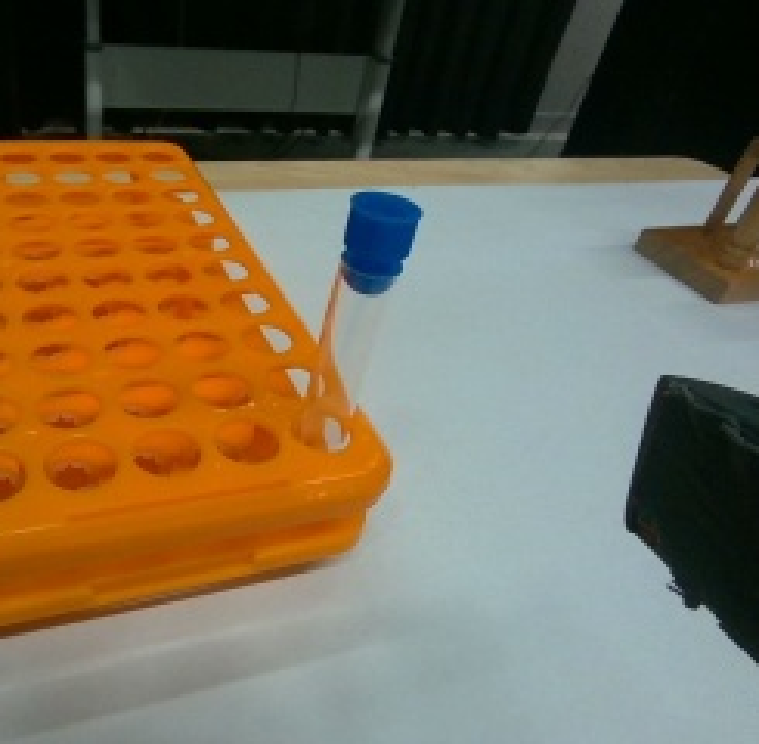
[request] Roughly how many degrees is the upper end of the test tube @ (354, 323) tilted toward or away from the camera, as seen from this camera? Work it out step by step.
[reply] Ends: upper (394, 195); lower (315, 446)
Axis, lower to upper (right, down, forward): (0.25, -0.68, -0.68)
Result: toward by 42°
